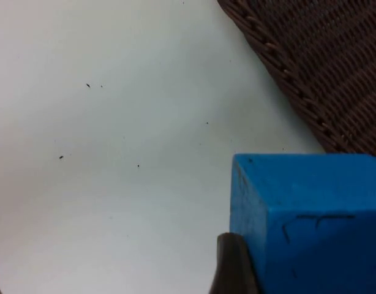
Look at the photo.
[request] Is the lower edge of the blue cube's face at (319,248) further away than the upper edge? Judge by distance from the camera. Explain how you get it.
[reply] Normal (right, down, forward): x=0.06, y=0.13, z=-0.99
Result: Yes.
